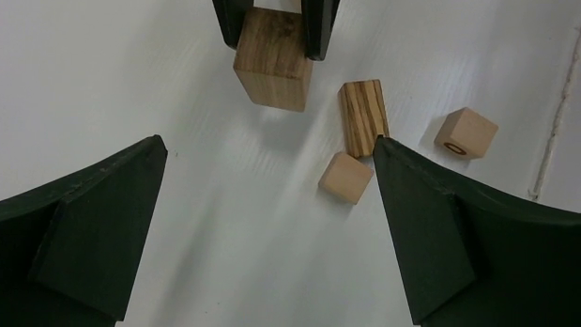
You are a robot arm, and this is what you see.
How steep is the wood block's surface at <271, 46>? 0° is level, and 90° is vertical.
5 deg
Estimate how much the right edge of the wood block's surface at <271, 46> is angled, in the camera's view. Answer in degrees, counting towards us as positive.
6
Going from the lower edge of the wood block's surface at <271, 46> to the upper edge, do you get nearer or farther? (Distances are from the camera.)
farther
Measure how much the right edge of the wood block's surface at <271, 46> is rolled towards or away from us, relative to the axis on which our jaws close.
towards by 4 deg
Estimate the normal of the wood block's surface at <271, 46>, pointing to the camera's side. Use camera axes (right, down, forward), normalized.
x=-0.05, y=-0.07, z=-1.00
